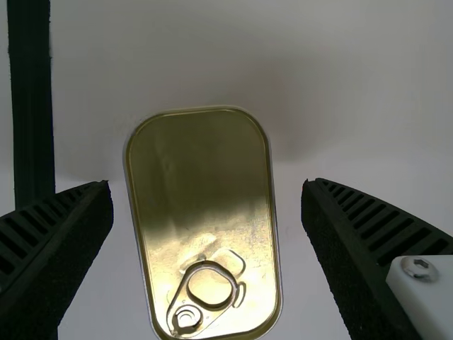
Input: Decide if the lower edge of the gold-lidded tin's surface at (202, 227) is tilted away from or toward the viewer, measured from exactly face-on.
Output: away
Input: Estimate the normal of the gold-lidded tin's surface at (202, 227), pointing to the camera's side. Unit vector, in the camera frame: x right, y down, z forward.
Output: (0.10, 0.15, -0.98)
